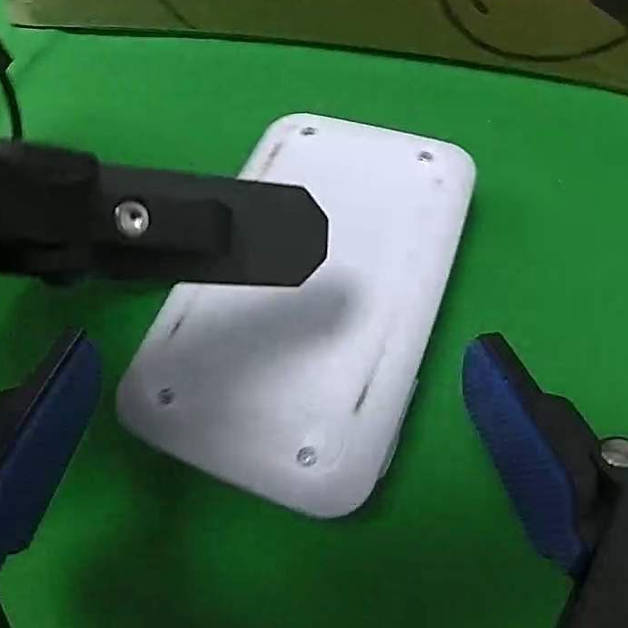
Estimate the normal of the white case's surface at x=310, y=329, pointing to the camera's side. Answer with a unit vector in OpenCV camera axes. (-0.10, -0.39, -0.92)
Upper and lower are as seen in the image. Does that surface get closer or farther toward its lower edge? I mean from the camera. Closer.
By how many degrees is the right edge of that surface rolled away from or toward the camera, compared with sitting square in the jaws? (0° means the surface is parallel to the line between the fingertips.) Toward by 9 degrees.
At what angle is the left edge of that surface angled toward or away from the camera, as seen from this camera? Away by 6 degrees.
